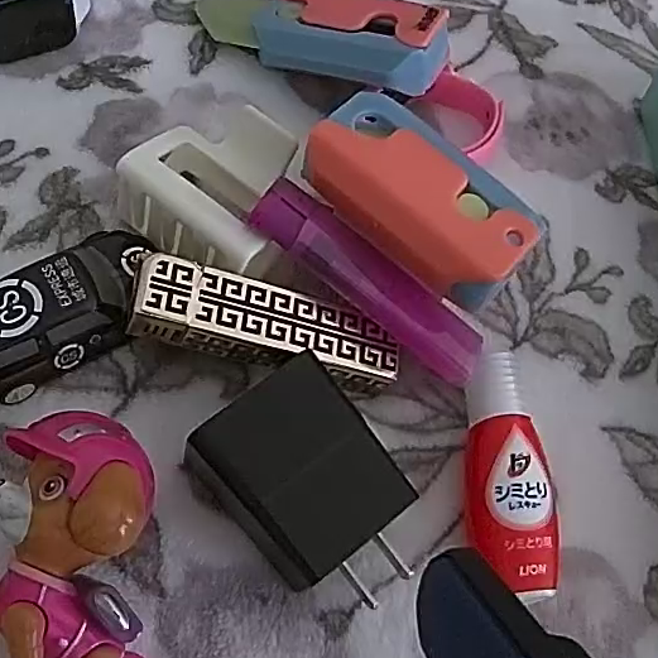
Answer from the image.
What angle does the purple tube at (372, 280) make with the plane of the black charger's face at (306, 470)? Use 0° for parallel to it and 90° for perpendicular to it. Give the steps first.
Ends: right (476, 369); left (263, 194)
Axis, left to right (right, down, forward): (0.77, 0.60, 0.20)
Other normal: (0.23, -0.36, -0.91)
Result: 13°
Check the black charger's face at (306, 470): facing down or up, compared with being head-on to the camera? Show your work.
Normal (right, down, forward): (0.23, -0.36, -0.91)
Result: up
